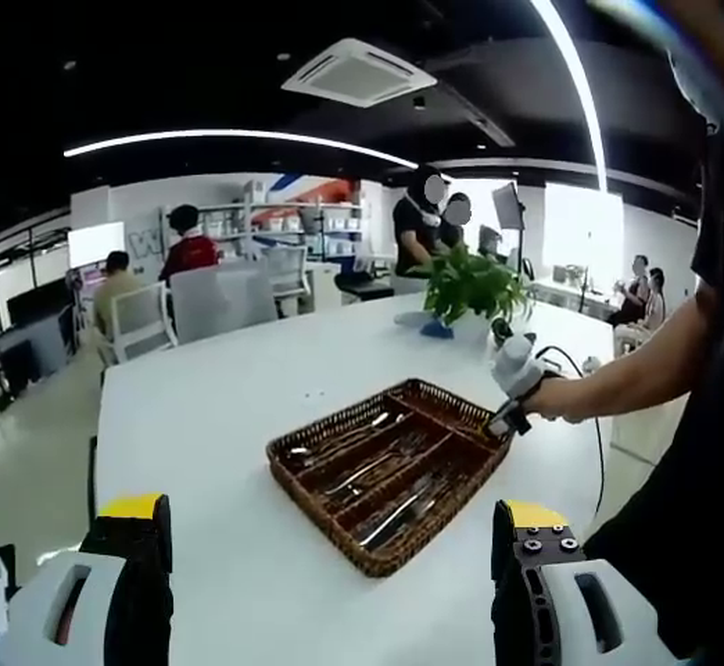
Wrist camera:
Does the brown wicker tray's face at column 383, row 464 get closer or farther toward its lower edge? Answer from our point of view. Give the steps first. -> Normal (right, down, forward): [0.05, -0.93, -0.36]
Result: Closer.
